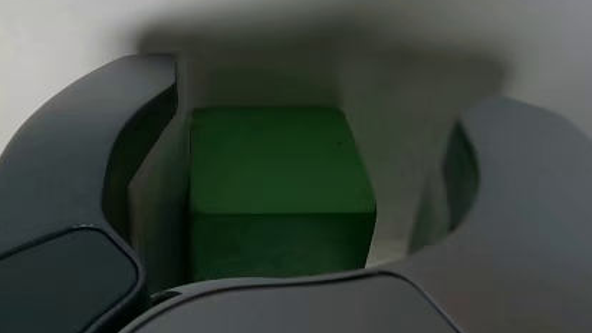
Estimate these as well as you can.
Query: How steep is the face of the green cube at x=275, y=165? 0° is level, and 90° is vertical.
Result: 88 deg
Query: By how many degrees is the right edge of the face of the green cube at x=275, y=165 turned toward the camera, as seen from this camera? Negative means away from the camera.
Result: -6
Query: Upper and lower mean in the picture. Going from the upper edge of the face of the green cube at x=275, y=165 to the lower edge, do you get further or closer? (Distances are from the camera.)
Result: closer
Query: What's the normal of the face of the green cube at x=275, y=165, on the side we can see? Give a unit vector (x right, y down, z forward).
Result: (0.09, -0.77, -0.63)
